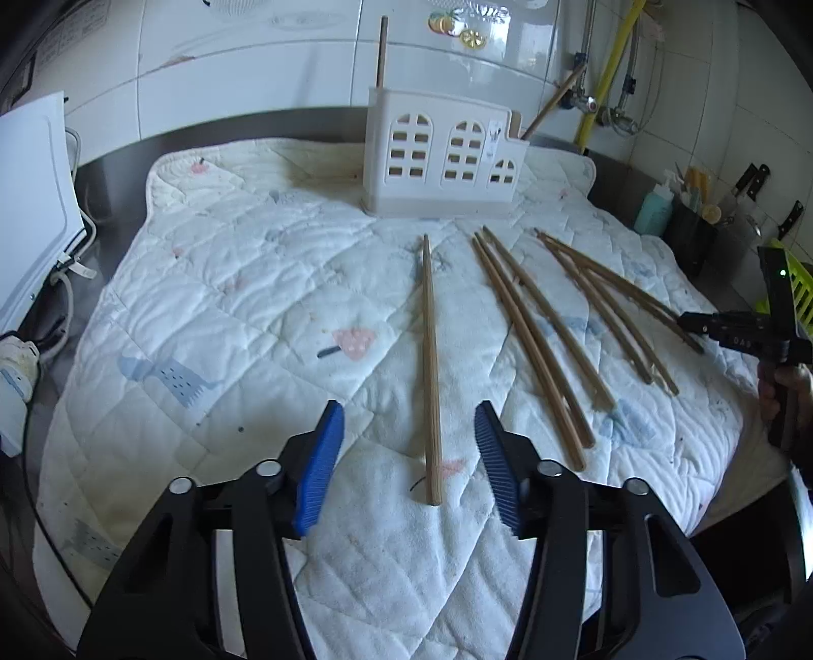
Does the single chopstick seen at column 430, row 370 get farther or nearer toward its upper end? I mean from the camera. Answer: Farther.
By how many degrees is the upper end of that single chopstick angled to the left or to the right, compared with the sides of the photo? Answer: Left by 2°.
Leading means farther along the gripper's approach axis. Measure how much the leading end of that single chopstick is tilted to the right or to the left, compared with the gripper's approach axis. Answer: Right by 1°.
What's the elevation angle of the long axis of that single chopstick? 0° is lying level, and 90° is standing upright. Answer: 1°.
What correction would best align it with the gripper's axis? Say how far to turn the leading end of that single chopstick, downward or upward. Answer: Turn it down by 29°.
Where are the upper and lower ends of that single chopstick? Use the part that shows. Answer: column 425, row 234 and column 434, row 506
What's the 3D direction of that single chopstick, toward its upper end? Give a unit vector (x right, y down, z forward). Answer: [0.03, -0.70, 0.71]
